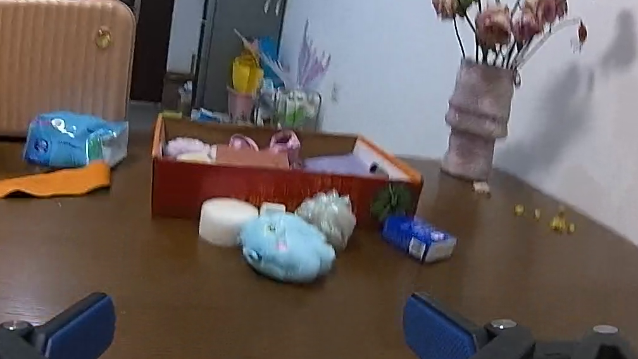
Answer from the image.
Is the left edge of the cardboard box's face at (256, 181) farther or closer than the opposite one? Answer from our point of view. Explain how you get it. Normal (right, down, forward): (0.27, 0.39, -0.88)
Result: Closer
